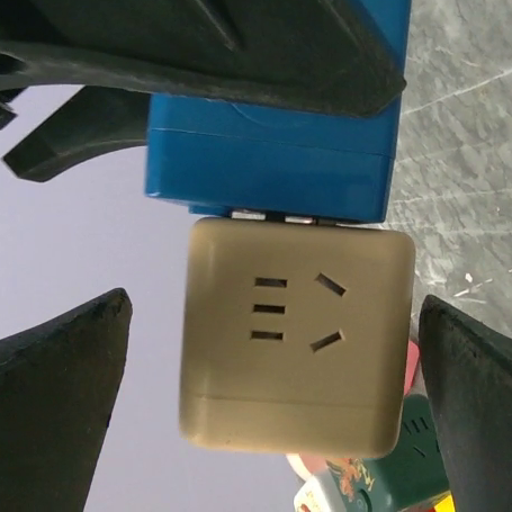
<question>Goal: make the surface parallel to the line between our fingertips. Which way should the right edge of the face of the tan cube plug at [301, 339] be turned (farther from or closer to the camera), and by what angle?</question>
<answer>turn it 1 degree closer to the camera</answer>
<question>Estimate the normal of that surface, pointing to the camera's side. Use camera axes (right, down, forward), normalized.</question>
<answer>[-0.06, 0.05, -1.00]</answer>
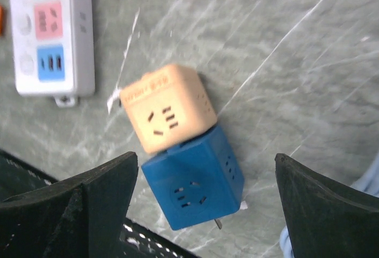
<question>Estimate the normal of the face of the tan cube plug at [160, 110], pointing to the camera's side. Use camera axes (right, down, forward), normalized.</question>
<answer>[-0.27, 0.17, -0.95]</answer>
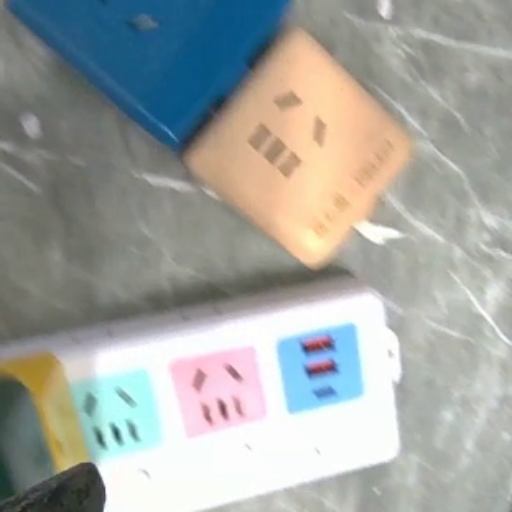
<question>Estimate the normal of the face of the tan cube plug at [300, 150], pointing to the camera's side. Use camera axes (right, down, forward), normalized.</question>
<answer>[0.12, 0.10, -0.99]</answer>
